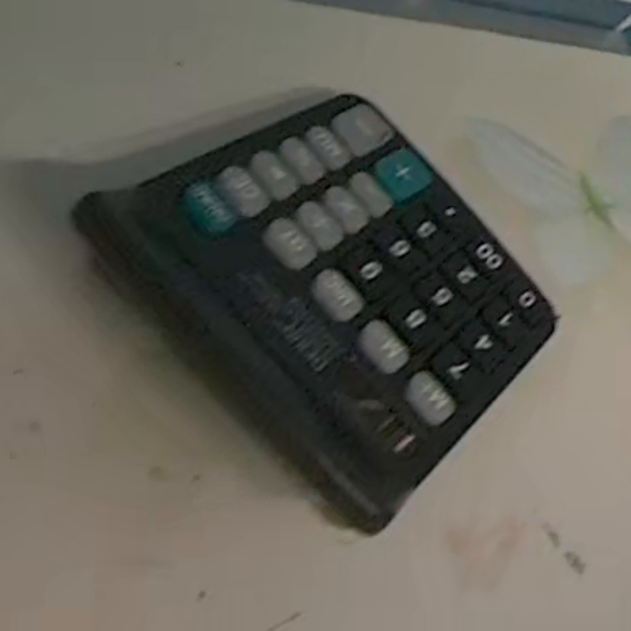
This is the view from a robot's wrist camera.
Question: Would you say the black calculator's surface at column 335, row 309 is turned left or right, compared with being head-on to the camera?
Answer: right

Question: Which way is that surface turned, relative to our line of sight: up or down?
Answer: up

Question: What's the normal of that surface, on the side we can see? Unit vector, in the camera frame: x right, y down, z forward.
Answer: x=0.59, y=-0.55, z=-0.59

